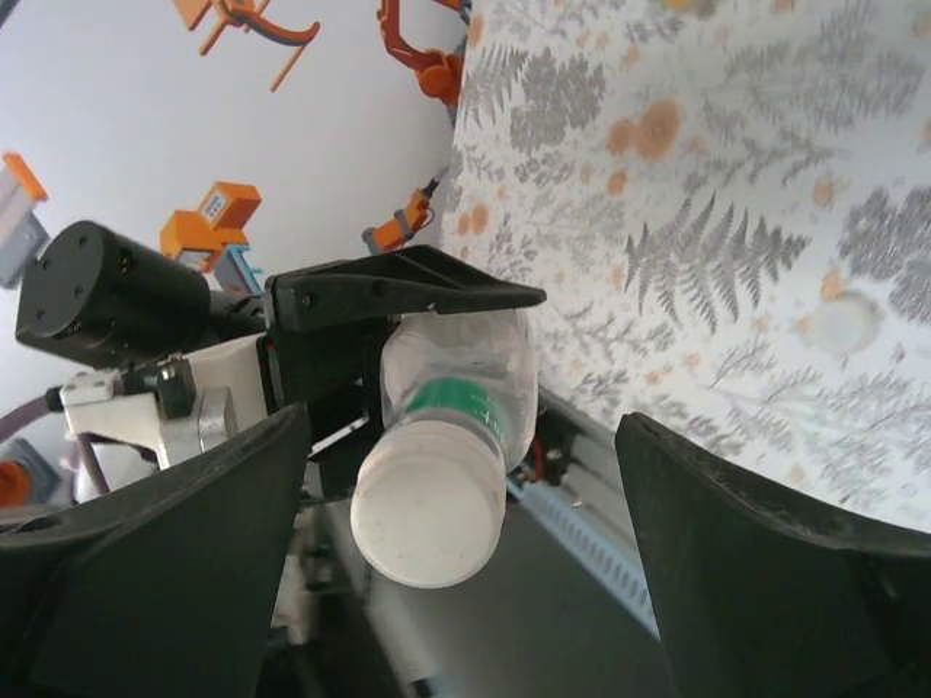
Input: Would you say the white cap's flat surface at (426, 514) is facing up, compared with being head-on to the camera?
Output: no
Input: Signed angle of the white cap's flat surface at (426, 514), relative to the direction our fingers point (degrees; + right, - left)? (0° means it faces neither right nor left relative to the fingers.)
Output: -6
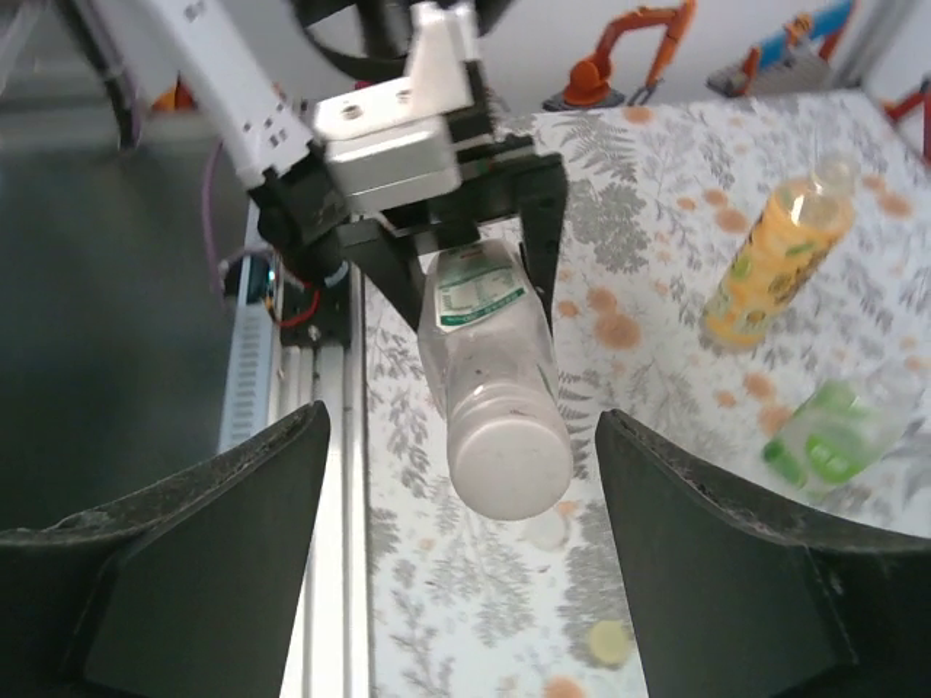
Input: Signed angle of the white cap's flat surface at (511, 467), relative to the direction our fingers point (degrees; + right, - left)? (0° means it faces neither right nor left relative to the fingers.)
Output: 0
